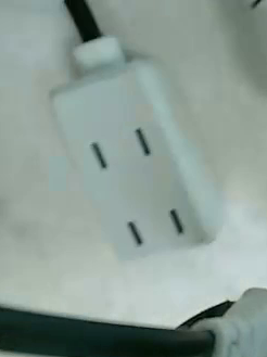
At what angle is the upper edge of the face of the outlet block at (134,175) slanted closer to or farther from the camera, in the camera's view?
13 degrees closer to the camera

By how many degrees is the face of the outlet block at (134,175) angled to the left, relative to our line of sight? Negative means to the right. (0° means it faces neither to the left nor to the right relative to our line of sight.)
18

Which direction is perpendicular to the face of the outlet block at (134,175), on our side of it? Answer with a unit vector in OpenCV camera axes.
[-0.30, 0.22, -0.93]

